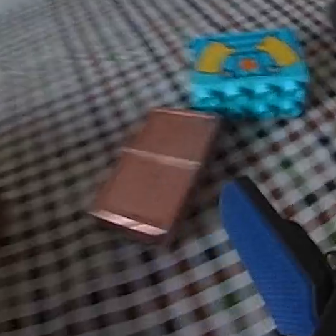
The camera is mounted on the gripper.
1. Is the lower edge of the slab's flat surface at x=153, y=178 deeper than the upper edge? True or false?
false
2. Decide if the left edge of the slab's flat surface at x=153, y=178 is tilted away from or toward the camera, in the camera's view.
away from the camera
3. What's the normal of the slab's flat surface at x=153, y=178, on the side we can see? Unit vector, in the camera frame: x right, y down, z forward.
x=-0.14, y=-0.57, z=-0.81
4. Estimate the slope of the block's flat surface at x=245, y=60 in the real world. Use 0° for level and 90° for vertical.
2 degrees
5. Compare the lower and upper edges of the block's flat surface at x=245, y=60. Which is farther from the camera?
the upper edge
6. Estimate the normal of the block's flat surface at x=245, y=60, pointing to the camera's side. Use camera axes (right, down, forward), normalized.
x=-0.16, y=-0.56, z=-0.82
